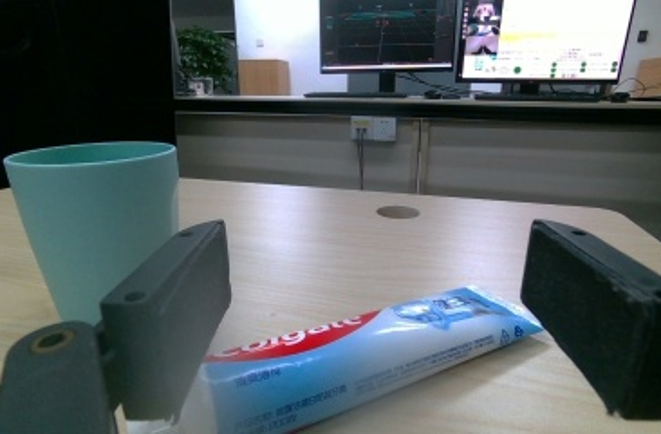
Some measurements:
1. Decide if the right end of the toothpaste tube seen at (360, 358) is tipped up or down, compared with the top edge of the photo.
Up
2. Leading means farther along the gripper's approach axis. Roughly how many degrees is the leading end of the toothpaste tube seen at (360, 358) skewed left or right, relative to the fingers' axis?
59 deg right
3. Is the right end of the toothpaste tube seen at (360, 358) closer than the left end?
Nope
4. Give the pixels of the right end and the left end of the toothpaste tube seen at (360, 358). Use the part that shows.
(530, 303) and (179, 414)
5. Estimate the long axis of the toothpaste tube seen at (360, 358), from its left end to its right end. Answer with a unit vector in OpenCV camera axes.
[0.86, -0.07, 0.50]
